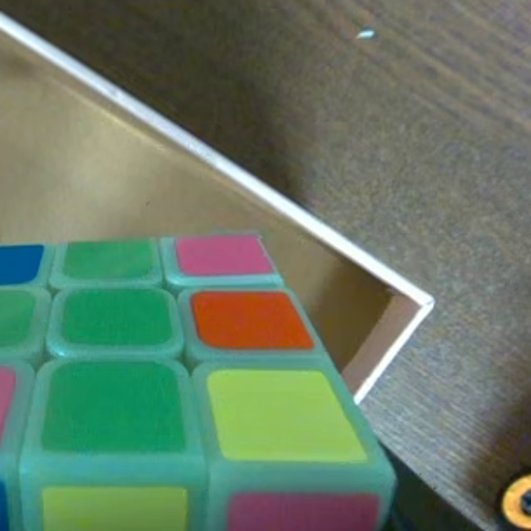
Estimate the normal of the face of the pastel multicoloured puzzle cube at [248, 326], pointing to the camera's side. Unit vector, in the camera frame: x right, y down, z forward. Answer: [0.09, -0.86, -0.51]
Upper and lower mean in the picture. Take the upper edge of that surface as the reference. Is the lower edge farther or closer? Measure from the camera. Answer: closer
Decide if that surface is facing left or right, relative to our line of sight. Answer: right
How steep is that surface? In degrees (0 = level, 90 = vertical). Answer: 69 degrees
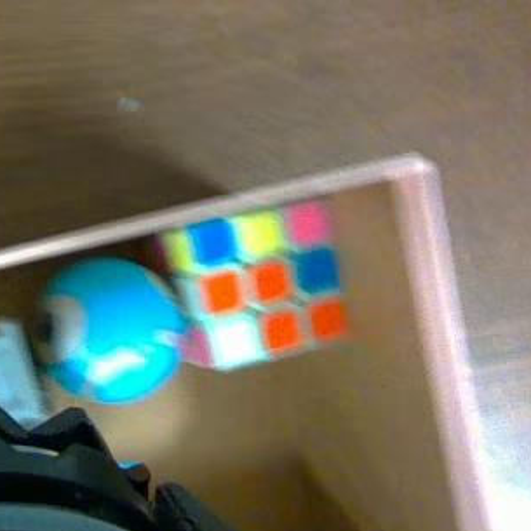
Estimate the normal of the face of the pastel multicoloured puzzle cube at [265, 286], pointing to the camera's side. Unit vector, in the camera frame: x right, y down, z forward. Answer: [0.50, -0.04, -0.86]
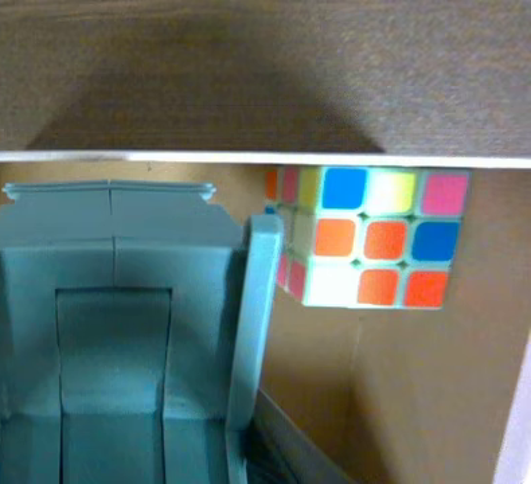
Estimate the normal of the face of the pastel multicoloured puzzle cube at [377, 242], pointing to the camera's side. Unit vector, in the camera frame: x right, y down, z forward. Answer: [0.27, 0.25, -0.93]
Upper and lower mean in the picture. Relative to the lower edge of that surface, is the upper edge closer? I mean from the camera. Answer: yep
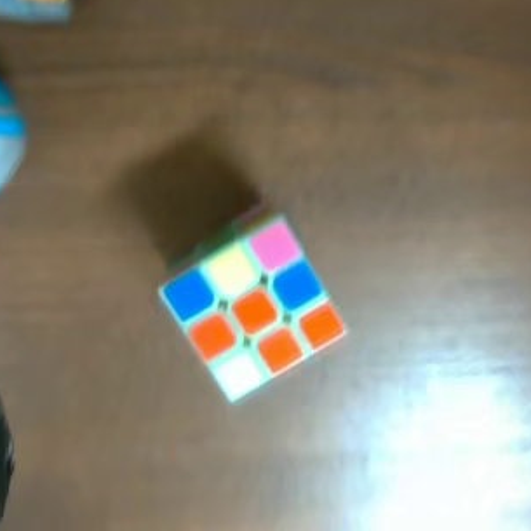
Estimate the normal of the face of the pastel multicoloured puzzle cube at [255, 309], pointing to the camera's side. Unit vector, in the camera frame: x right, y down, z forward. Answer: [0.10, 0.24, -0.97]
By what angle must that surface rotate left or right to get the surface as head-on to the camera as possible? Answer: turn it 5 degrees left
